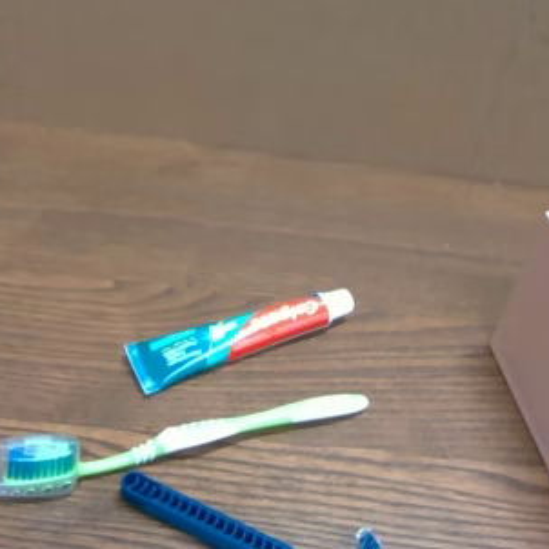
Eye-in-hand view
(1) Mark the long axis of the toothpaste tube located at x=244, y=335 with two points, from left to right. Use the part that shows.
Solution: x=131, y=371 and x=352, y=300
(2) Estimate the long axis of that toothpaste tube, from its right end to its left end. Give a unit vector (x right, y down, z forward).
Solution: [-0.87, 0.24, -0.43]
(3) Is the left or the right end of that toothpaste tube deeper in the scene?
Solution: Right.
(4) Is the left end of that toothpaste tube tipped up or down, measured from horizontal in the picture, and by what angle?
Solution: 18 degrees down.
